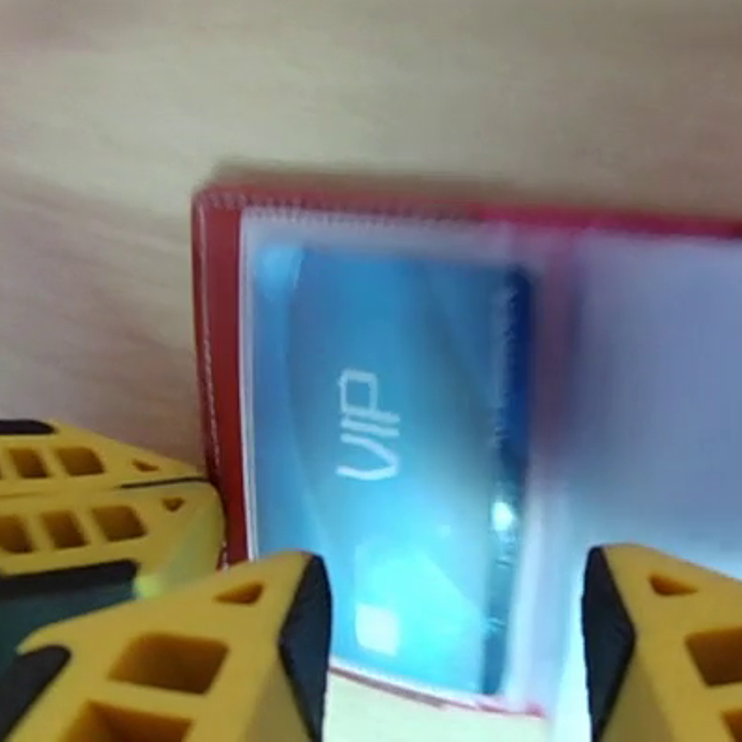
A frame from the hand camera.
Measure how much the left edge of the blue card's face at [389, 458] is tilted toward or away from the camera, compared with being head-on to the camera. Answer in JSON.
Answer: {"direction": "away", "degrees": 25}
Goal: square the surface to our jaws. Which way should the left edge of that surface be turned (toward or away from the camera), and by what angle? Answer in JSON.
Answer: {"turn": "toward", "degrees": 19}
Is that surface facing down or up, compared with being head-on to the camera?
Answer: Down.
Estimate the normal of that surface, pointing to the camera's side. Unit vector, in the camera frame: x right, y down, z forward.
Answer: (-0.41, 0.24, -0.88)
